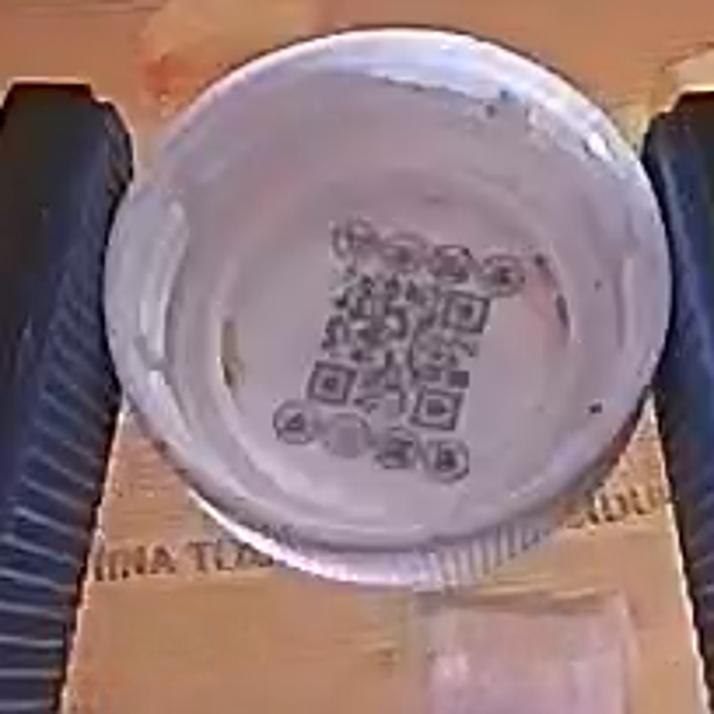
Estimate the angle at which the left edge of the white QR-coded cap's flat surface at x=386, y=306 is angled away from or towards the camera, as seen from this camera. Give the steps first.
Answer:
Normal (right, down, forward): [-0.02, -0.19, -0.98]
Result: away by 1°
